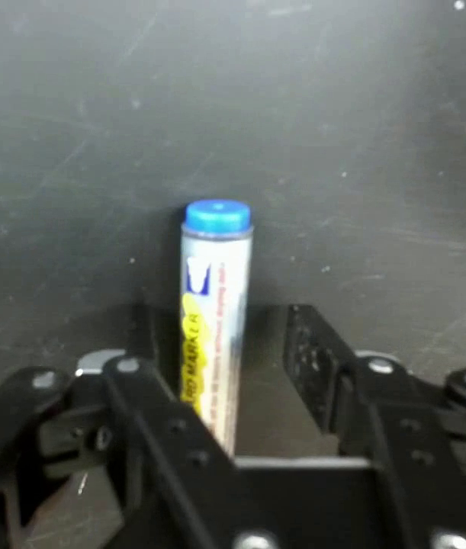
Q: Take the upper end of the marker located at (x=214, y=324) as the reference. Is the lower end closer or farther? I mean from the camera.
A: Farther
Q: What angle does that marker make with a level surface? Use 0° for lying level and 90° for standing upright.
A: 1°
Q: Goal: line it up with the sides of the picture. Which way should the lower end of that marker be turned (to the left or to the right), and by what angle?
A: Turn it to the right by 2°
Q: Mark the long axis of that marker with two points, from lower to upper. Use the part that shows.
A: (x=210, y=452) and (x=217, y=200)
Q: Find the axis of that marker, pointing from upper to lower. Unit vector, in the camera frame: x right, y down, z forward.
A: [-0.04, 0.93, 0.37]
